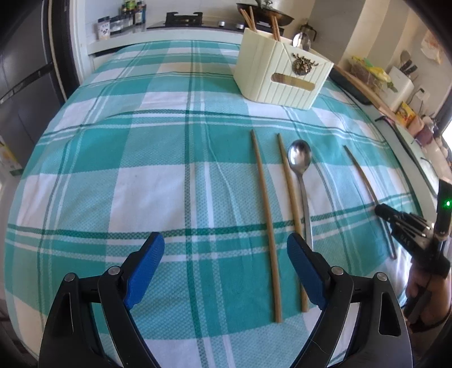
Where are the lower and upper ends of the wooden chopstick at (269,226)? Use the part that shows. (278,323) and (252,129)
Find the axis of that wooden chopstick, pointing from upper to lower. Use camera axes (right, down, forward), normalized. x=0.04, y=0.84, z=-0.54
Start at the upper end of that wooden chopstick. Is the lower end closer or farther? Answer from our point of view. closer
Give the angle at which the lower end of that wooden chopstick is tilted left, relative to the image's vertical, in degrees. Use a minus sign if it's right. -8
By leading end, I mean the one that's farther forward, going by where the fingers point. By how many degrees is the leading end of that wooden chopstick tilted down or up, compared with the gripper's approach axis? up by 43°
